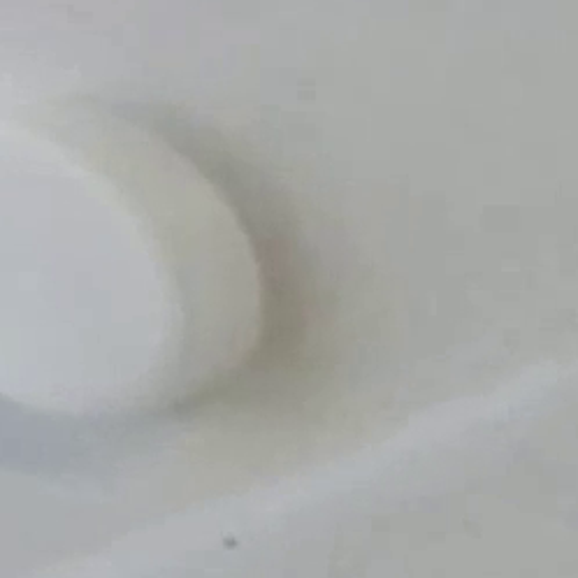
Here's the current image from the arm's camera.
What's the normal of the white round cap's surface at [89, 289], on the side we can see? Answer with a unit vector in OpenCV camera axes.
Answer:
[-0.58, 0.13, -0.80]
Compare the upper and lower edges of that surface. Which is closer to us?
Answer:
the upper edge
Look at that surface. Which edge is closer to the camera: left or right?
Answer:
the right edge
